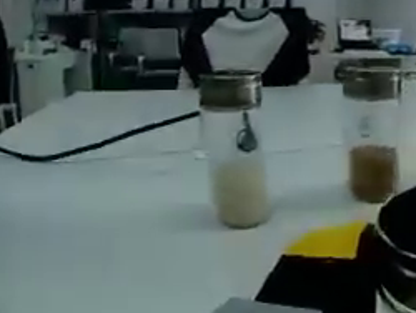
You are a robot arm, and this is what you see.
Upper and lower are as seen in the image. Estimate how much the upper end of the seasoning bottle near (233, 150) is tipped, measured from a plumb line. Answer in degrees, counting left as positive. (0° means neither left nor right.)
-1

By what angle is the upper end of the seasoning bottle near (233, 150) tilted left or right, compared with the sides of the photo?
6° left

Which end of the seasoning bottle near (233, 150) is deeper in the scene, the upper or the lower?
lower

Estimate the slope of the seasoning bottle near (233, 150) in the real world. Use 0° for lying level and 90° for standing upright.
89°

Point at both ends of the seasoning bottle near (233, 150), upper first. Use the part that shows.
(228, 72) and (246, 227)

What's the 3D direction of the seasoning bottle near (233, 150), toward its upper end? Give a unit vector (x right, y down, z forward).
(-0.11, -0.94, -0.31)

